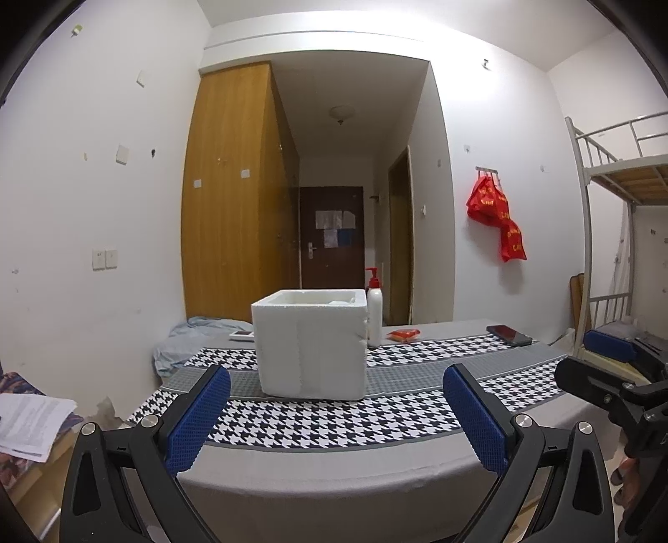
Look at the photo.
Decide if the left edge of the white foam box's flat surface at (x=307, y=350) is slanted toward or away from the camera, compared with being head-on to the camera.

Away.

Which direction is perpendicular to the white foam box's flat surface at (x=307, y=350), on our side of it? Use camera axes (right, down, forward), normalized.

(-0.08, 0.07, -0.99)

